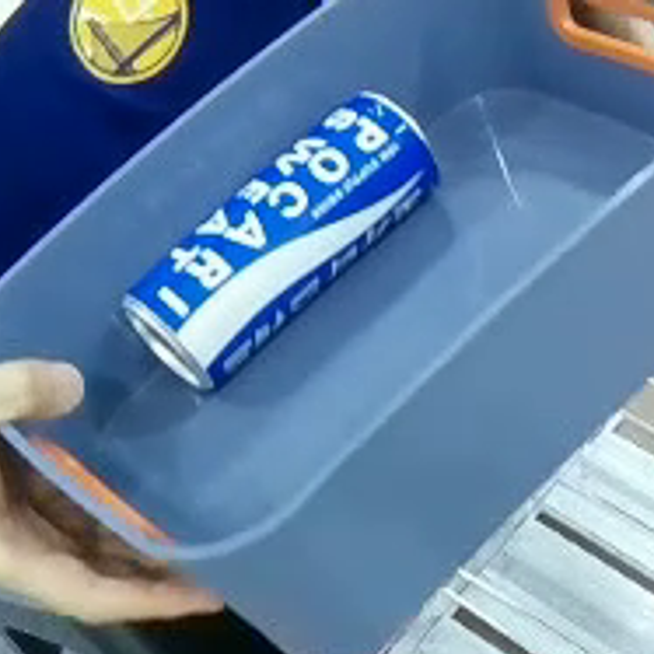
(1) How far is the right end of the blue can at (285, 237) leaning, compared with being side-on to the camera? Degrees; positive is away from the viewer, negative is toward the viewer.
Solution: 13
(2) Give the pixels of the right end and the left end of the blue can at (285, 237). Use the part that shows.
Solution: (417, 126) and (157, 354)
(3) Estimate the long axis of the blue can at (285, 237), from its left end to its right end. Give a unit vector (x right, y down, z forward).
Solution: (0.72, -0.67, 0.20)
